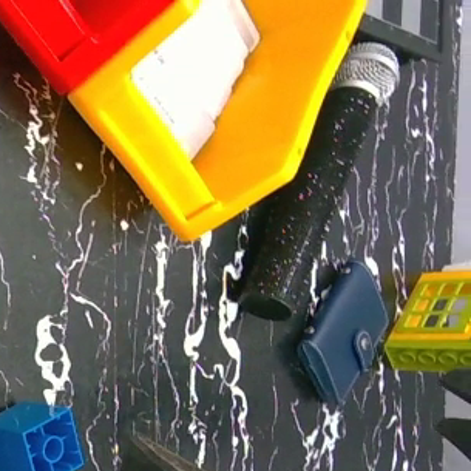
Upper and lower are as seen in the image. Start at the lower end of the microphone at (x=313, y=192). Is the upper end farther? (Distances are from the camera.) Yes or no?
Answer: Yes.
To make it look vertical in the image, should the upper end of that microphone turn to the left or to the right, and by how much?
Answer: Turn it to the left by 23 degrees.
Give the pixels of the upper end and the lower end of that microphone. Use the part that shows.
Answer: (x=378, y=43) and (x=259, y=317)
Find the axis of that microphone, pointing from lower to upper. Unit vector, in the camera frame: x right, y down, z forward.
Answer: [0.31, -0.79, 0.52]
